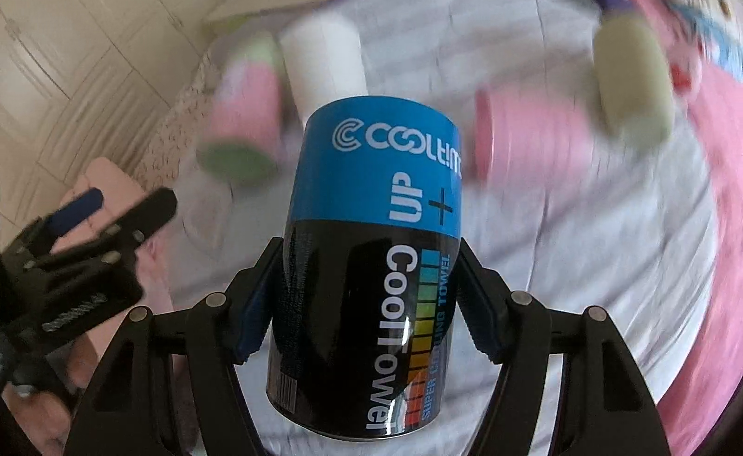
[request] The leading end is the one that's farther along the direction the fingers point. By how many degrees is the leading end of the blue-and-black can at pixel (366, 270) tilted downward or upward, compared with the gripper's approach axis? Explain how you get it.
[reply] Ends: upper (372, 96); lower (359, 440)
Axis, lower to upper (right, down, forward): [0.03, -0.99, 0.16]
Fingers: [-0.02, -0.44, 0.90]
Result: 55 deg up.
